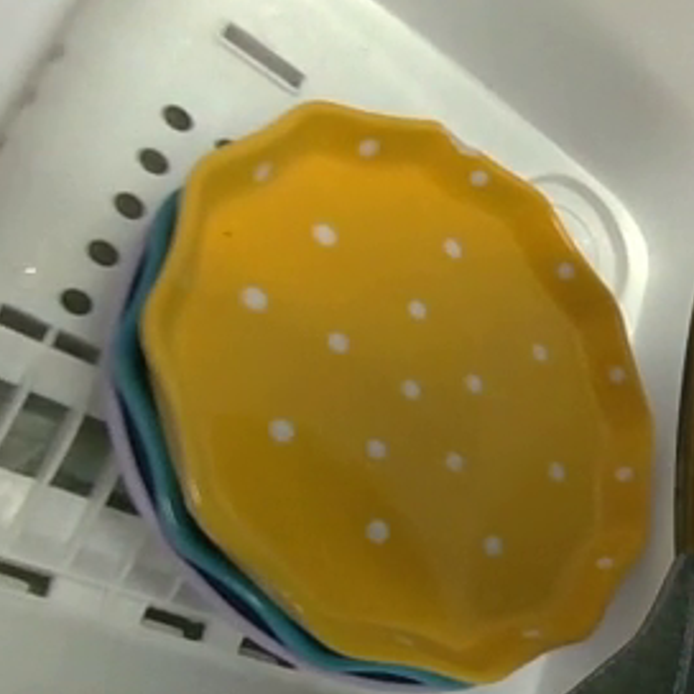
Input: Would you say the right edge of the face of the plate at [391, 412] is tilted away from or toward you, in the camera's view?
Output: away from me
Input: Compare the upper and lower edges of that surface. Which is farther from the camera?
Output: the upper edge
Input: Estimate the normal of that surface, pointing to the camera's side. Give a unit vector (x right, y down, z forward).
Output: (0.53, -0.28, -0.80)
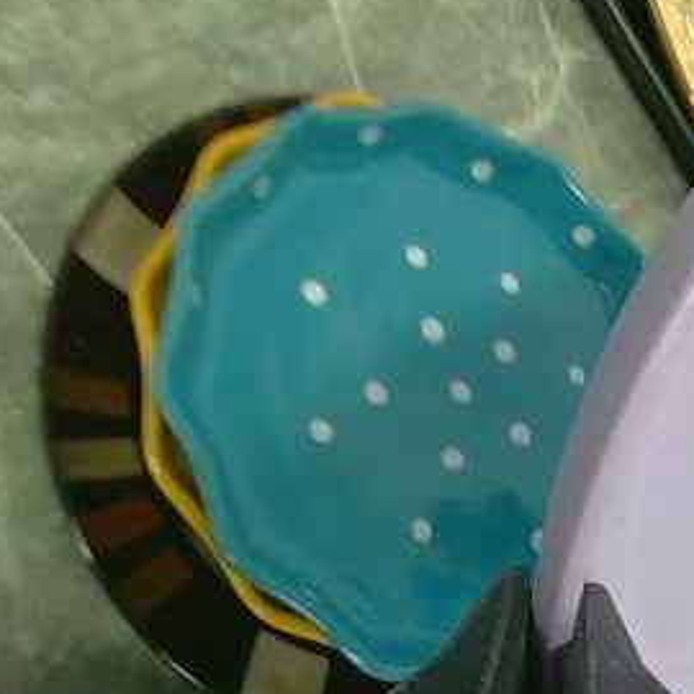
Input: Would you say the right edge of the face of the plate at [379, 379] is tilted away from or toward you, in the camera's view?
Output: away from me
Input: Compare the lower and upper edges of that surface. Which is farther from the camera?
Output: the upper edge
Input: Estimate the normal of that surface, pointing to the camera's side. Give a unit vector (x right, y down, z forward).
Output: (0.41, -0.33, -0.85)
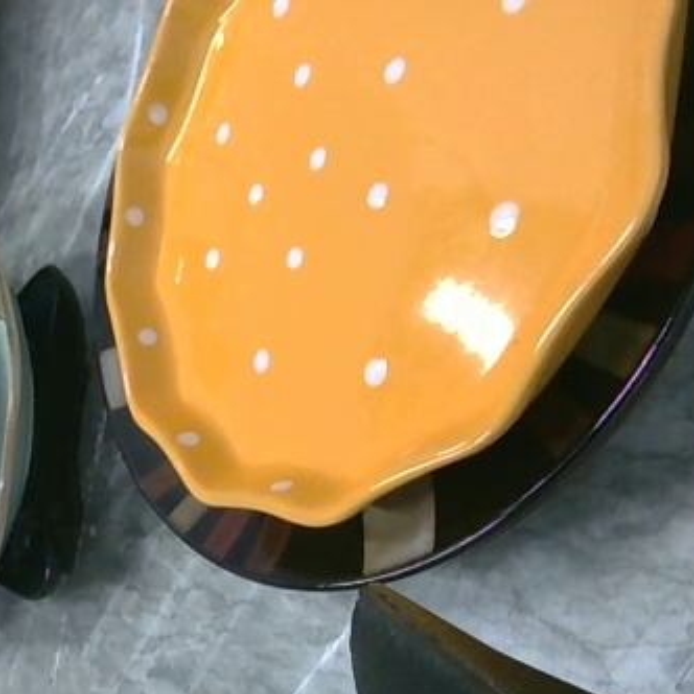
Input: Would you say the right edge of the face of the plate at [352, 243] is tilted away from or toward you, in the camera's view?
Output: toward me
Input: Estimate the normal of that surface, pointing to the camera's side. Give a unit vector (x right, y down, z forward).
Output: (-0.68, -0.15, -0.72)
